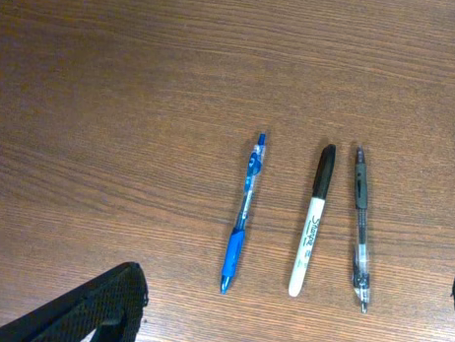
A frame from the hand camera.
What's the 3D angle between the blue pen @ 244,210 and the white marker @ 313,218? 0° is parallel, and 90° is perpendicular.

2 degrees

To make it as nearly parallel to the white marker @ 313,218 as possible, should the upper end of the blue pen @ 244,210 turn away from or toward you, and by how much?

0 degrees

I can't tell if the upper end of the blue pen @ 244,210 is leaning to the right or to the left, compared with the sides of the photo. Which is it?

right

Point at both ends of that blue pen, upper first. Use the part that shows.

263,133 and 223,293

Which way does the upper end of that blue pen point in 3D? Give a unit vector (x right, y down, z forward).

[0.25, -0.97, 0.06]

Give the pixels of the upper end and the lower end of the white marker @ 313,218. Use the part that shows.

331,144 and 293,296

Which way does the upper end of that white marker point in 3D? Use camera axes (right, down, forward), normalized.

[0.27, -0.96, 0.06]

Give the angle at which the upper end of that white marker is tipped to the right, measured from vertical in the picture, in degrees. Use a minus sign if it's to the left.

14

